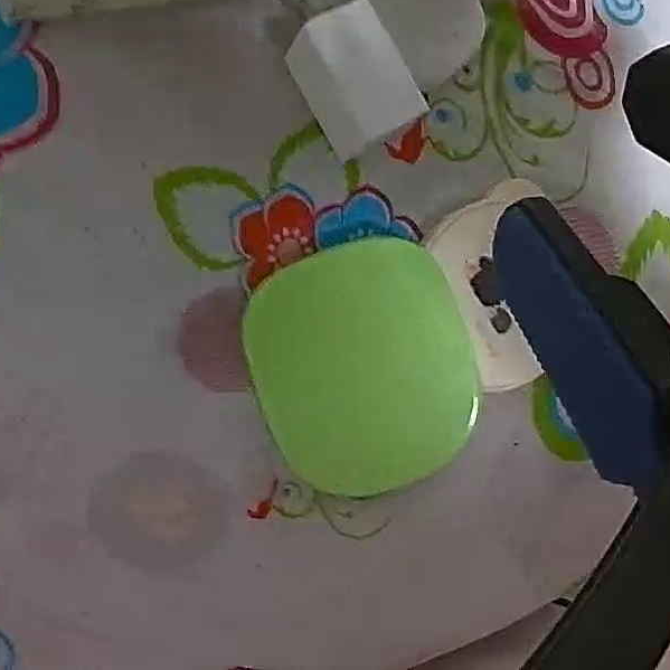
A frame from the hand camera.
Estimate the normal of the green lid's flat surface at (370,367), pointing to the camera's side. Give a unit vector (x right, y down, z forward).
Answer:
(0.11, 0.11, -0.99)
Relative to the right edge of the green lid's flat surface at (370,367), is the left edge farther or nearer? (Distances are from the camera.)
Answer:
nearer
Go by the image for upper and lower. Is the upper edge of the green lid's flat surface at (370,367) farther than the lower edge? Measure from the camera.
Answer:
no
